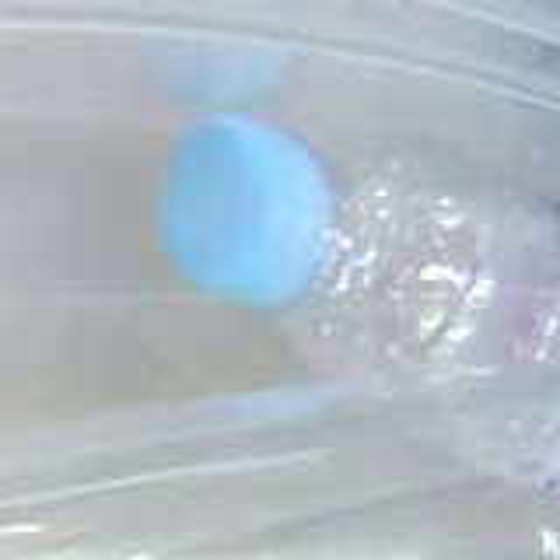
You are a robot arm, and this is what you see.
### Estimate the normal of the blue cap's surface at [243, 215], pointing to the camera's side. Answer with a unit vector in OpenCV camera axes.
x=0.57, y=0.00, z=-0.82

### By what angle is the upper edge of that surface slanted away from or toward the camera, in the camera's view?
Away by 4 degrees.

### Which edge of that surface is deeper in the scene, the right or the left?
Right.

